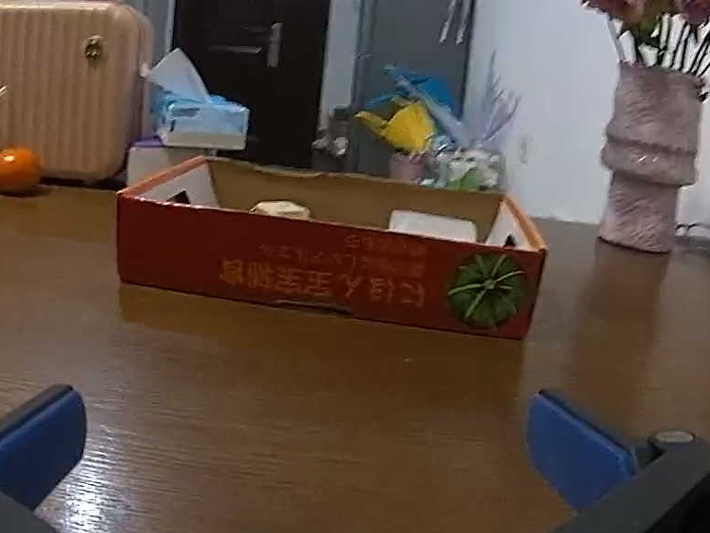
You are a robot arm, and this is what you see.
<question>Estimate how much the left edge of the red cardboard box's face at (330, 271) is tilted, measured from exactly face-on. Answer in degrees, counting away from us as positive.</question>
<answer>7</answer>
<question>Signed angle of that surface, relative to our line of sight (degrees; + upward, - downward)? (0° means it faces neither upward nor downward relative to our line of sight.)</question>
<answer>-19</answer>
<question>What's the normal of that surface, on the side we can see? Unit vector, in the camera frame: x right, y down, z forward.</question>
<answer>x=-0.09, y=0.32, z=-0.94</answer>
